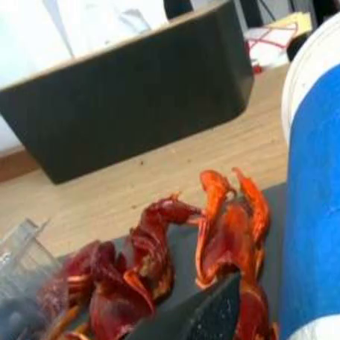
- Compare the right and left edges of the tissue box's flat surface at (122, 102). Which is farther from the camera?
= the left edge
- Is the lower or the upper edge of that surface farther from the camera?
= the lower edge
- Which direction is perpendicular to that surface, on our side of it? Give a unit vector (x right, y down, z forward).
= [-0.25, 0.51, -0.82]
